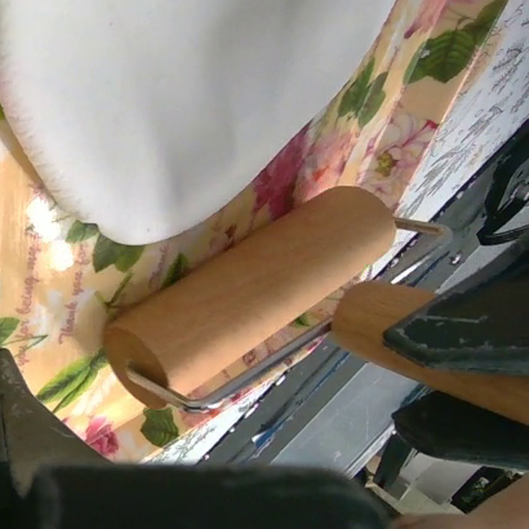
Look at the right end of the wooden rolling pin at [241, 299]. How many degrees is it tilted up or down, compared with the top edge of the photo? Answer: up by 34 deg
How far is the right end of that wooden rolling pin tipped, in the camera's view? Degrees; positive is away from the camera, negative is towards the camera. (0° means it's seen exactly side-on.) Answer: 39
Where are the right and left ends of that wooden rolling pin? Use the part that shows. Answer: [383, 204] and [120, 380]
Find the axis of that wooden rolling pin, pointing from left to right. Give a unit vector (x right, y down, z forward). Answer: (0.62, -0.45, 0.64)
